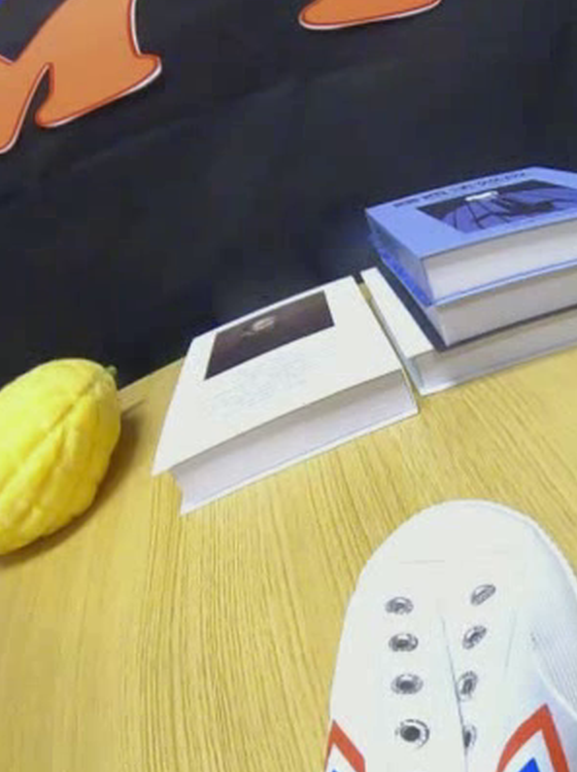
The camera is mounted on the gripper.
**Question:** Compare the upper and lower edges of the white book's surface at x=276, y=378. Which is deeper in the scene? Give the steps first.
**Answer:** Normal (right, down, forward): (-0.39, -0.83, -0.39)
Result: upper

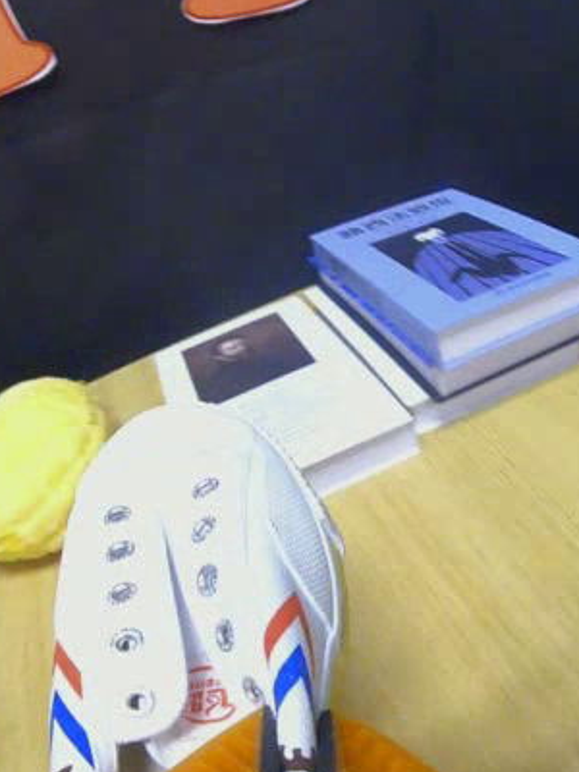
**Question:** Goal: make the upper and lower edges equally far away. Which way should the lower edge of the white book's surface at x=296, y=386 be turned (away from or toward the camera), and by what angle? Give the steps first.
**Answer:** Normal (right, down, forward): (-0.29, -0.78, -0.56)
Result: turn it 54 deg away from the camera

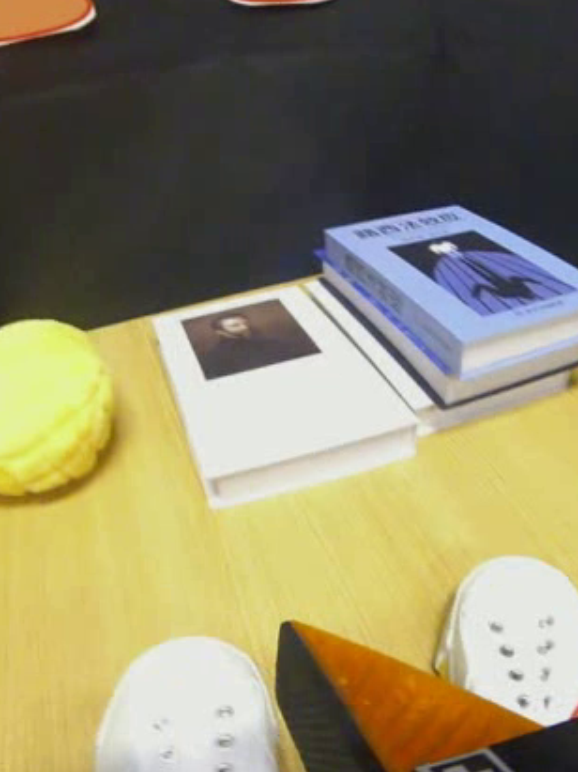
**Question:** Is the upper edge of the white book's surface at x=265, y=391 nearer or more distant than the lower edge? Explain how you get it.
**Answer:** Normal (right, down, forward): (-0.08, -0.81, -0.58)
Result: more distant

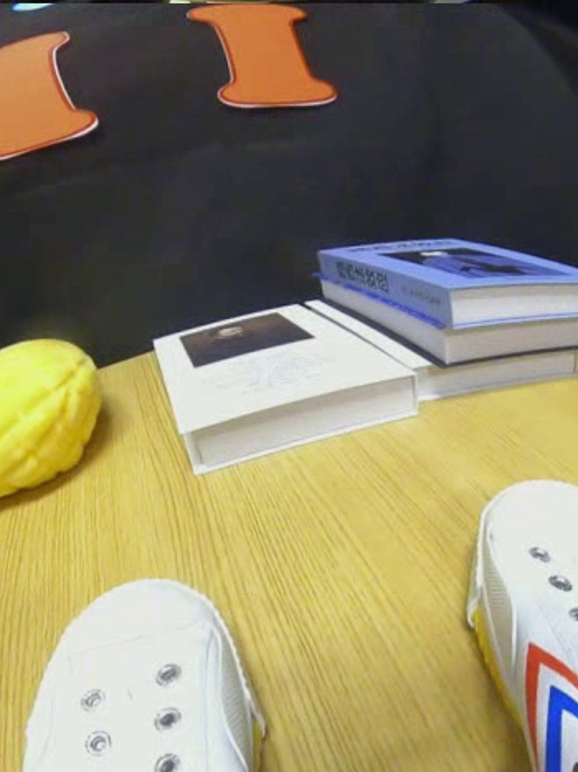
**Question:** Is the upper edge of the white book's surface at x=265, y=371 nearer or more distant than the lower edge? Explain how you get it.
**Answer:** Normal (right, down, forward): (-0.18, -0.90, -0.40)
Result: more distant

